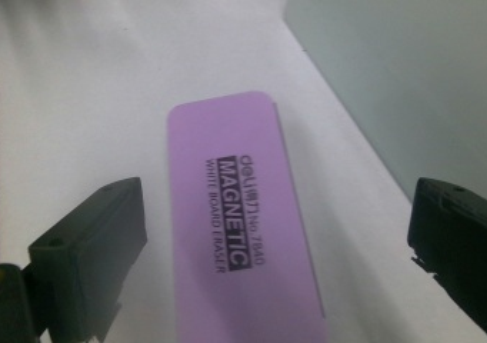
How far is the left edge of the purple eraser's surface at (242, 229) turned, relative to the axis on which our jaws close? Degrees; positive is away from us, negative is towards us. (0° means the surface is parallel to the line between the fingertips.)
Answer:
6
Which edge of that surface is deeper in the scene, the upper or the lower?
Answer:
Upper
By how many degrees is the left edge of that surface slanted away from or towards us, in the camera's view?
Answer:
Away by 6 deg
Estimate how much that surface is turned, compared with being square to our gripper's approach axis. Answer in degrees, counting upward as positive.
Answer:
44
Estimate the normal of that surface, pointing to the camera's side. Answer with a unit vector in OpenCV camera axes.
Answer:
x=-0.10, y=-0.43, z=-0.90
